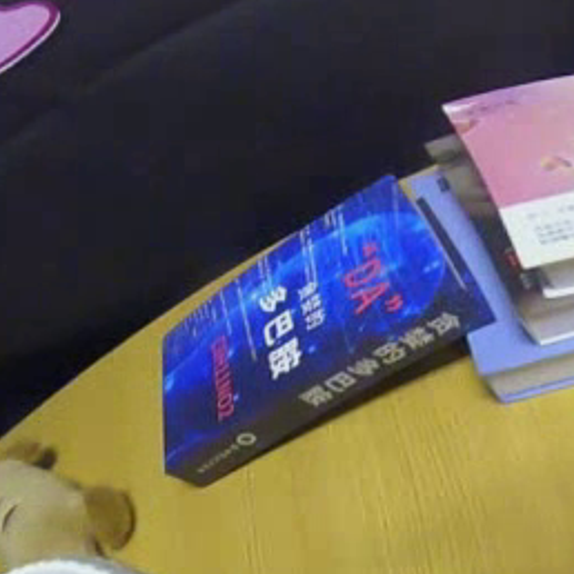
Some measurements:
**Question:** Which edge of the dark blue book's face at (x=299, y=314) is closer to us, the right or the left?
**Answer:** The right edge

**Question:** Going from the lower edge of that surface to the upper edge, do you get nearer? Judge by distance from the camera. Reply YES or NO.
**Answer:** NO

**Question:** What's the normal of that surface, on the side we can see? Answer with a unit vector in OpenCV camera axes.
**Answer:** (-0.71, -0.51, -0.49)

